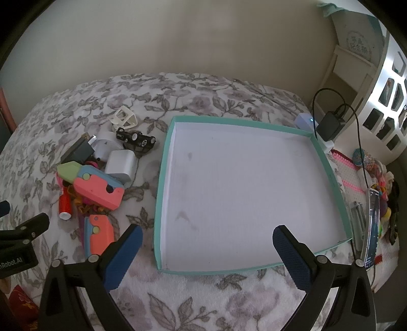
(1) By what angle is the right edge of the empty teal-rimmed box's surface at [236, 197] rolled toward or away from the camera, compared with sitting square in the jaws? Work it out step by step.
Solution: Normal (right, down, forward): x=0.08, y=-0.58, z=-0.81
Line between the fingertips: x=1.00, y=0.00, z=-0.02
Result: 5° away from the camera
